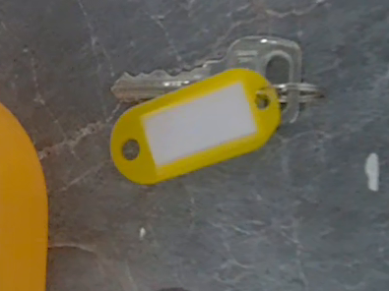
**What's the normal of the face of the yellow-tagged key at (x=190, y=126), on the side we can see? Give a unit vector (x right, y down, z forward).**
x=-0.26, y=-0.07, z=-0.96

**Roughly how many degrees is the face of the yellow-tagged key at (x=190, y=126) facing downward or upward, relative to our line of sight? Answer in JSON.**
{"direction": "up", "degrees": 6}

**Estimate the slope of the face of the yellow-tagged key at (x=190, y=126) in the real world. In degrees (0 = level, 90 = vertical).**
4 degrees

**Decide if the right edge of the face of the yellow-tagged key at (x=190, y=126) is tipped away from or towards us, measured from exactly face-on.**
towards

